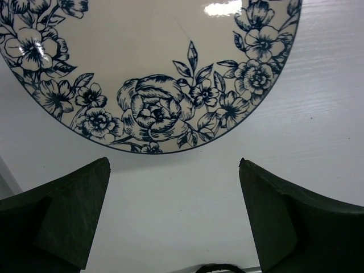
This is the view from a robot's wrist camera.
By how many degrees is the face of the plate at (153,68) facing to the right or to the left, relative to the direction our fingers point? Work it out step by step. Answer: Normal (right, down, forward): [0.06, 0.41, -0.91]
Fingers: [0.00, -0.76, 0.65]
Result: 4 deg right.
